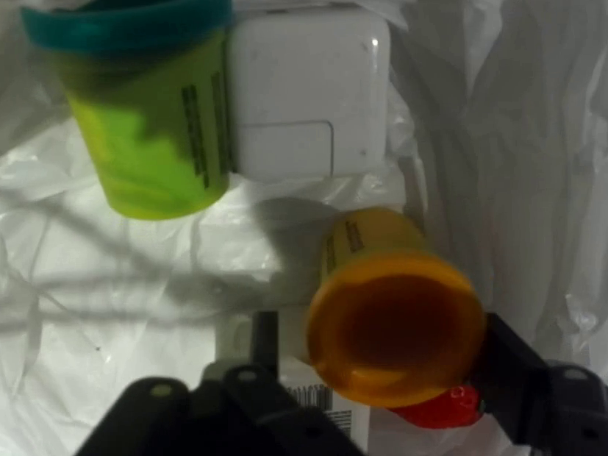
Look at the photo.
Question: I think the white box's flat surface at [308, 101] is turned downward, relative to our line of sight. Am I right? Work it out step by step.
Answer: Normal (right, down, forward): x=0.15, y=0.40, z=-0.91
Result: Yes.

